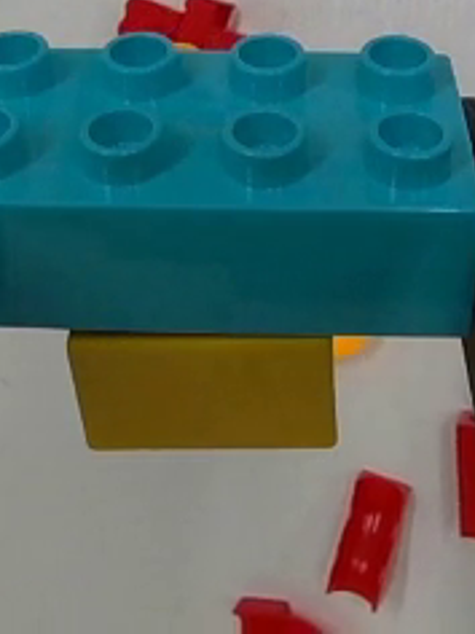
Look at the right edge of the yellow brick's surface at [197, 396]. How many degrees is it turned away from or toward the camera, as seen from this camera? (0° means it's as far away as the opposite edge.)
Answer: 6 degrees toward
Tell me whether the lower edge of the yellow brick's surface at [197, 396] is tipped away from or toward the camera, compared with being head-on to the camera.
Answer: away
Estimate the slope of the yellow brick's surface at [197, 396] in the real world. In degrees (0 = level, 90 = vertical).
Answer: 40 degrees
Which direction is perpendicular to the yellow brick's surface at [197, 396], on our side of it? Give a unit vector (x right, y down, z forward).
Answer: (-0.04, 0.74, -0.67)
